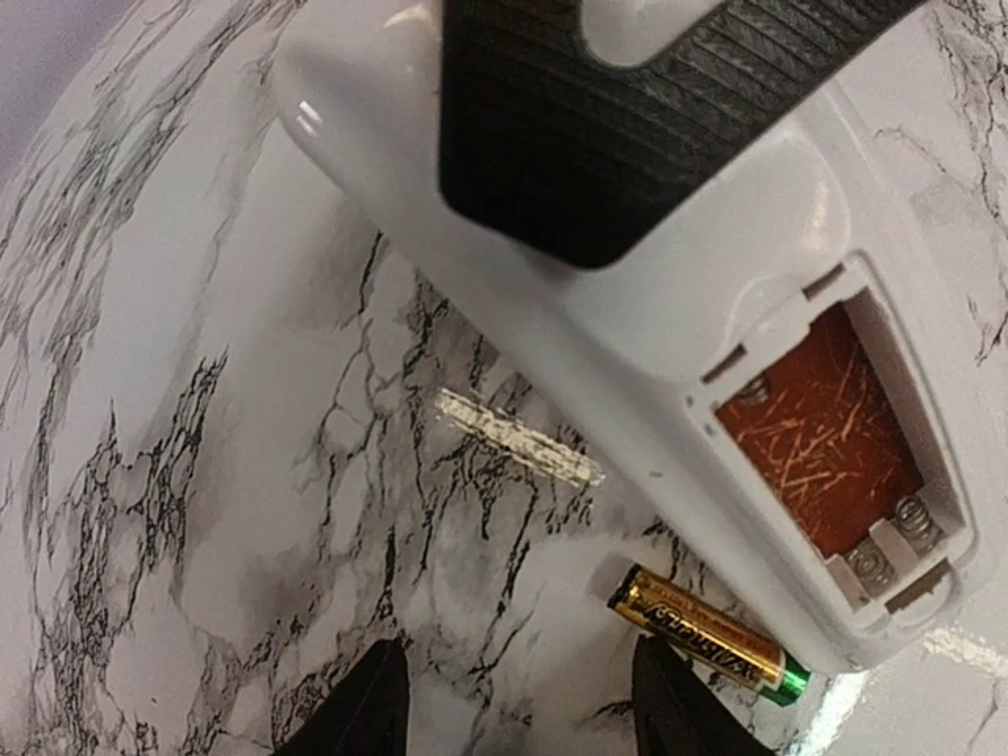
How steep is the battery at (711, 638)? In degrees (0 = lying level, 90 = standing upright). 1°
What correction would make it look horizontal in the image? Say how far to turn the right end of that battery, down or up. turn it 31° up
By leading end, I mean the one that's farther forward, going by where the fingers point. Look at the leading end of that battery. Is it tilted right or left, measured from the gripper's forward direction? left
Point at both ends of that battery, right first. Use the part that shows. (803, 691) and (621, 582)
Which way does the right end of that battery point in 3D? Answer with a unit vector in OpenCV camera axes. x=0.81, y=0.50, z=-0.32
